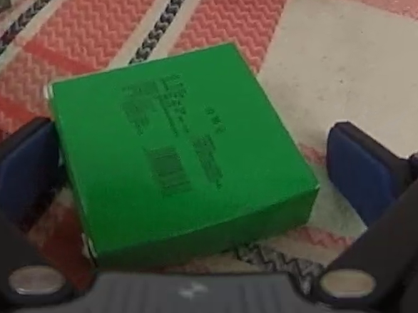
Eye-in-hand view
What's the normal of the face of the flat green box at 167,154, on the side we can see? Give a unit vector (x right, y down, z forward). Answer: [0.04, -0.55, -0.84]
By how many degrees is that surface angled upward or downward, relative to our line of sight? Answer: 33° upward
